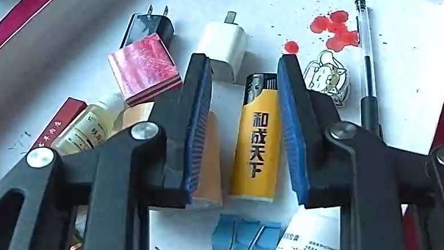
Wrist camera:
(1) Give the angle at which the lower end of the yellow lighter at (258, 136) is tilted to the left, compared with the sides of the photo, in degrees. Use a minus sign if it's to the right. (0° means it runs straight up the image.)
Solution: 5
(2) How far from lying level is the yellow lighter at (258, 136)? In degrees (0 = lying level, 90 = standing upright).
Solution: 1°
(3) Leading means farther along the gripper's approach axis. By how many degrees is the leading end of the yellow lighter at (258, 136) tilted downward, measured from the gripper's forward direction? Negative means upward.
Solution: -29
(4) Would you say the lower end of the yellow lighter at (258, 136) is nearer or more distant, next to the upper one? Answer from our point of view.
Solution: nearer
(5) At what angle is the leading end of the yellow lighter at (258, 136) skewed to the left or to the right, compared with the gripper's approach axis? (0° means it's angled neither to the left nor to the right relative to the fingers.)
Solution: right by 6°
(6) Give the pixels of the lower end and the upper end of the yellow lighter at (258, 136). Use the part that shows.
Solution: (253, 200) and (264, 72)
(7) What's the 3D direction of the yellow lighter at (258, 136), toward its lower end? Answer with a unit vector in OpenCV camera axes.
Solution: x=-0.13, y=0.93, z=-0.35
